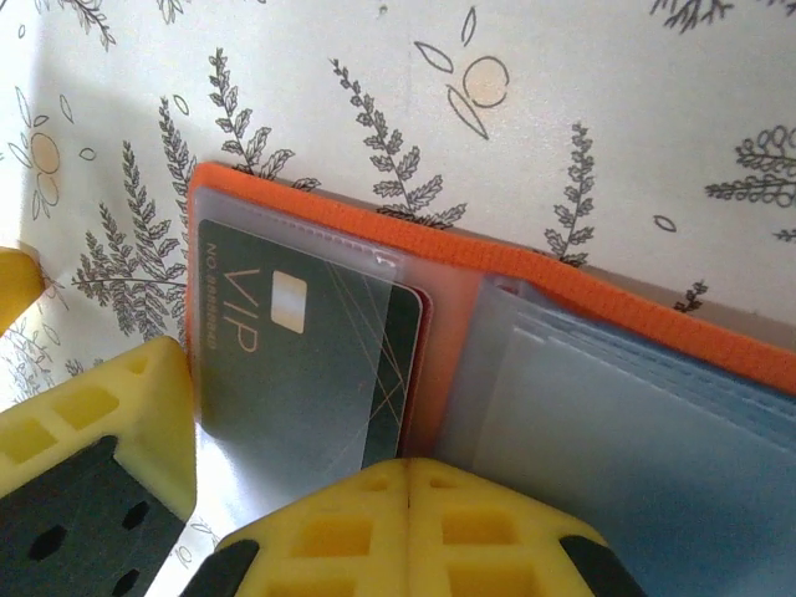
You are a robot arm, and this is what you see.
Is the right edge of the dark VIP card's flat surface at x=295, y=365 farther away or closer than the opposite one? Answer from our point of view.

Closer

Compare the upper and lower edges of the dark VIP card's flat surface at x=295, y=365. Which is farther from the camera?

The lower edge

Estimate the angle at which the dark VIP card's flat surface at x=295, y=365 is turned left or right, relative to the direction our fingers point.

Left by 29°

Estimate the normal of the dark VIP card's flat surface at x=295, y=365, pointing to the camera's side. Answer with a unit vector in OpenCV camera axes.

[-0.48, 0.29, -0.83]

